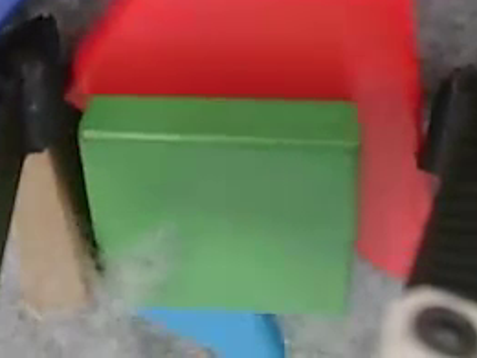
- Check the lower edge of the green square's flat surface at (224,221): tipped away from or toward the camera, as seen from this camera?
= away
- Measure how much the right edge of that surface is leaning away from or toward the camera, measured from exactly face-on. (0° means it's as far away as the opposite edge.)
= 7° toward
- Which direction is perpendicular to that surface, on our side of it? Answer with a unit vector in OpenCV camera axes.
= (-0.06, 0.75, -0.66)
